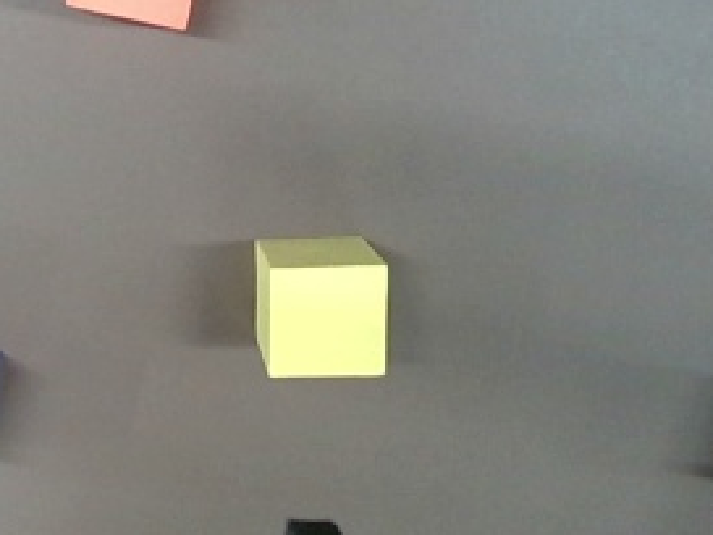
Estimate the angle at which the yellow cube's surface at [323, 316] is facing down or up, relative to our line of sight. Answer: 18° down
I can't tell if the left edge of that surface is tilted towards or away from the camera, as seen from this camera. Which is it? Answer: towards
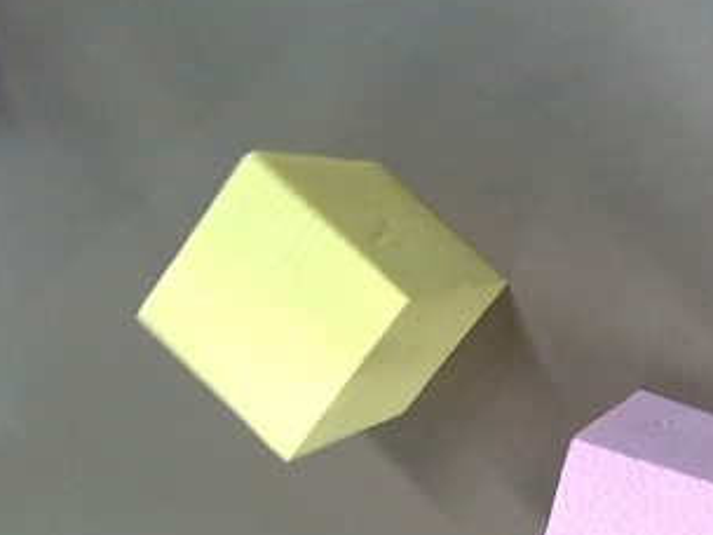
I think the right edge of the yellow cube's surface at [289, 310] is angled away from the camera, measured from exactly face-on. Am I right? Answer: no
